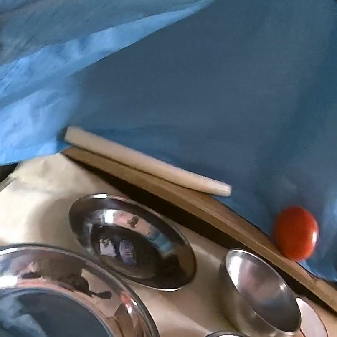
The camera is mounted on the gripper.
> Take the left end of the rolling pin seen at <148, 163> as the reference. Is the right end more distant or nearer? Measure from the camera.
more distant
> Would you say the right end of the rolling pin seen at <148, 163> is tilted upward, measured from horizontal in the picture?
no
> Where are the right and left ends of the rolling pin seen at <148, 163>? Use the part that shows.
<229, 198> and <65, 135>
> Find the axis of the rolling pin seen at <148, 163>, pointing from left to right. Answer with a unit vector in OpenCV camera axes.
(0.90, 0.33, 0.29)
